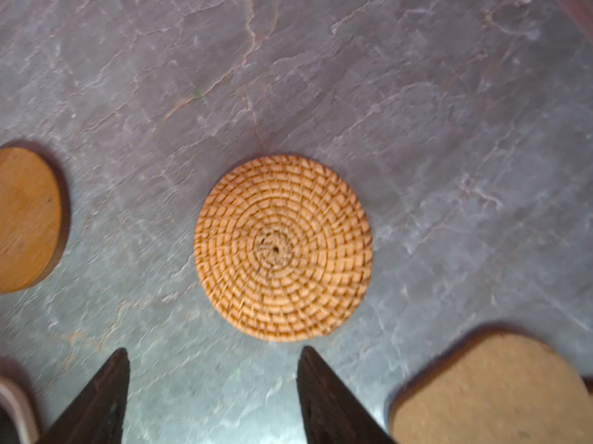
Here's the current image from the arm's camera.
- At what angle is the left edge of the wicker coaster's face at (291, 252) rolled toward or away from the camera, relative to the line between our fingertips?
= away from the camera by 16°
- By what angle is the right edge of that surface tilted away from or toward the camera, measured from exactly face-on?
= 0°
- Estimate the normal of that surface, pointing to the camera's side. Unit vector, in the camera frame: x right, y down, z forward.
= (0.03, -0.05, -1.00)
